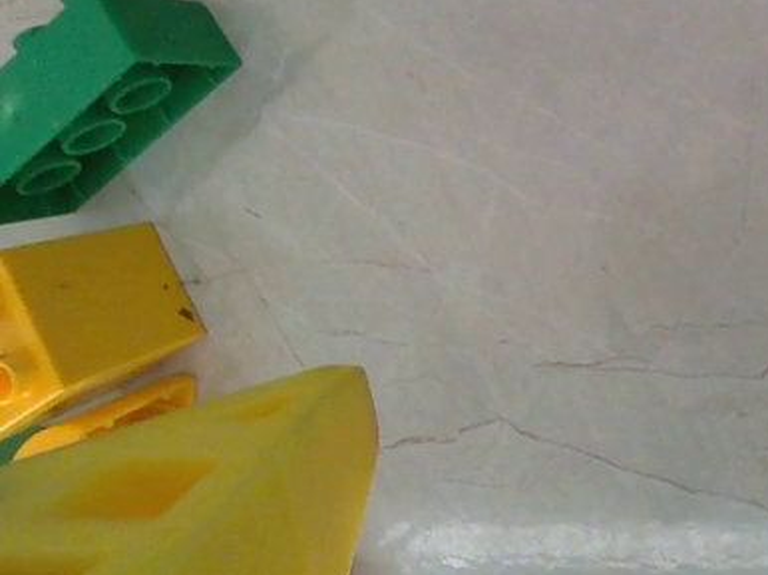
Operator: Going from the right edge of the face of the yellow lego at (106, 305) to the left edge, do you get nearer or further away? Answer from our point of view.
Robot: nearer
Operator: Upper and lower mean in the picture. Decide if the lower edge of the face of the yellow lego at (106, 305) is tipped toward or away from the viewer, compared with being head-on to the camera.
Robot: toward the viewer
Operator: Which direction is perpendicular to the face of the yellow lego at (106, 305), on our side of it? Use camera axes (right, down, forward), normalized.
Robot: [0.73, -0.44, -0.52]
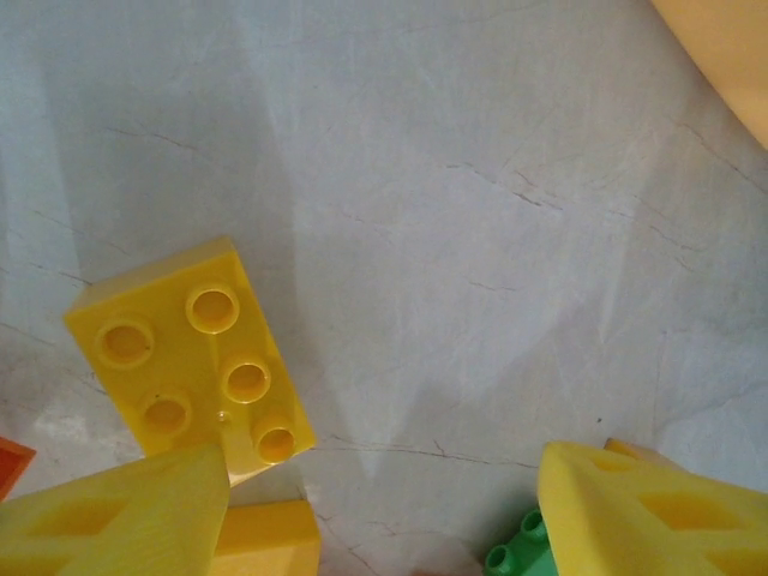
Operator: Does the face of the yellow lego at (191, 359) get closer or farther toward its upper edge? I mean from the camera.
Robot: closer
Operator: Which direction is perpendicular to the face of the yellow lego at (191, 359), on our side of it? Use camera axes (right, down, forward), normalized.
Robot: [0.38, 0.22, -0.90]
